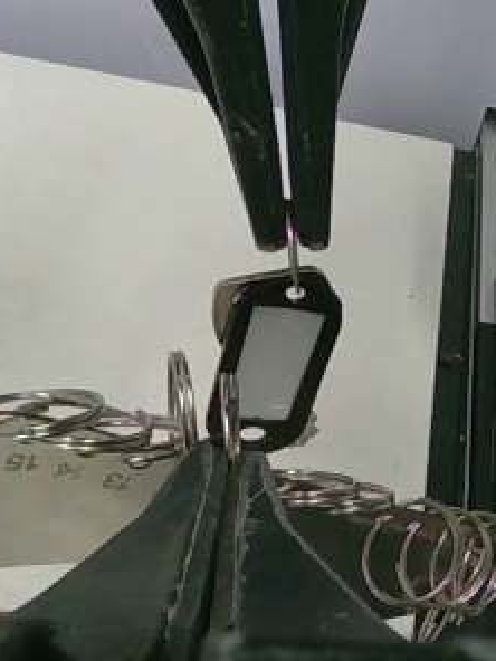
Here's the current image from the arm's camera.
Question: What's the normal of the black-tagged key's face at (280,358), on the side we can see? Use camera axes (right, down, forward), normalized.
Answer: x=0.14, y=0.64, z=-0.75

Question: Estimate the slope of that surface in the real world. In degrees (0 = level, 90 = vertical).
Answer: 87 deg

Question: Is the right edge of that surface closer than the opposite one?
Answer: no

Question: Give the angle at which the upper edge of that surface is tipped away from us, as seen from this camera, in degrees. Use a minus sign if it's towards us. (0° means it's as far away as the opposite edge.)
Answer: -42

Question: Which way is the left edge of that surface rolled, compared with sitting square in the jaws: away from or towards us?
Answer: towards

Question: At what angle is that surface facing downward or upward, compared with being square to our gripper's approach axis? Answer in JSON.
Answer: {"direction": "up", "degrees": 8}

